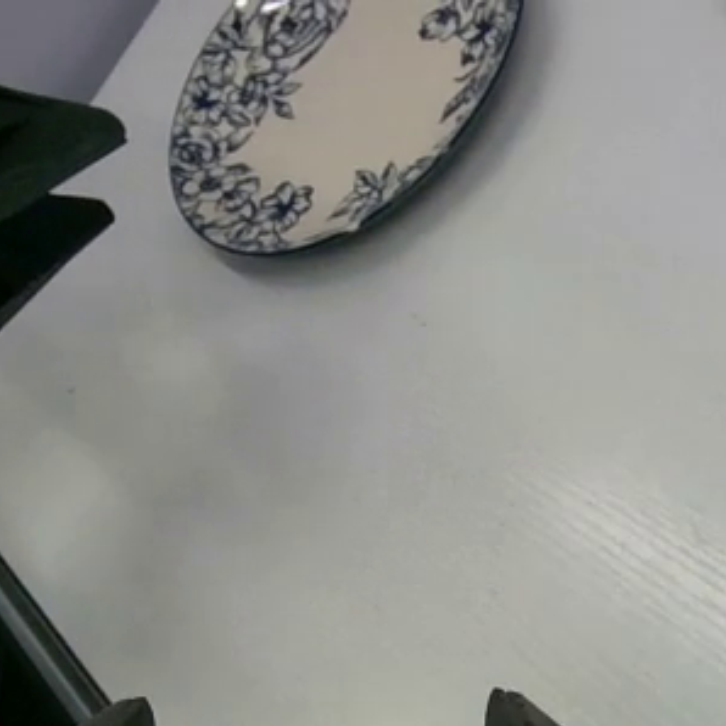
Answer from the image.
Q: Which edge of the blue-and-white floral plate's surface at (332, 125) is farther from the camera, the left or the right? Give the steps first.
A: Normal (right, down, forward): (-0.51, -0.45, -0.73)
Result: left
